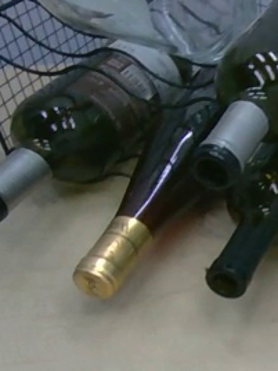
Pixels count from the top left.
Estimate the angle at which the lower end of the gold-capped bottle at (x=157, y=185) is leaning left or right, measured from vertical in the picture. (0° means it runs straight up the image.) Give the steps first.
Ends: lower (x=97, y=298); upper (x=216, y=73)
Result: 28 degrees left.
